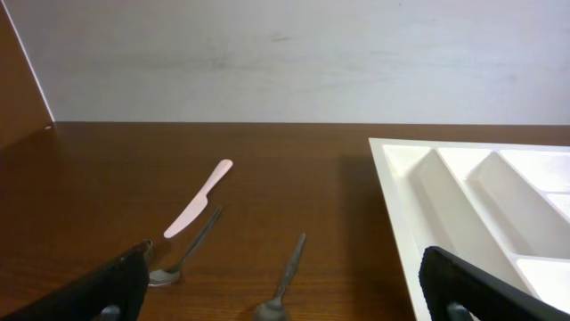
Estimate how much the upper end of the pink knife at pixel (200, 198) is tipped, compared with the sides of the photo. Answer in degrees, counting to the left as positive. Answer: -36
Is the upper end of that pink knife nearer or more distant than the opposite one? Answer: More distant.
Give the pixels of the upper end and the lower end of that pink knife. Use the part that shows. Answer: (228, 159) and (170, 240)
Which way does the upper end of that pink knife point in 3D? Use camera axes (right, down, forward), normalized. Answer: [0.22, -0.53, 0.82]
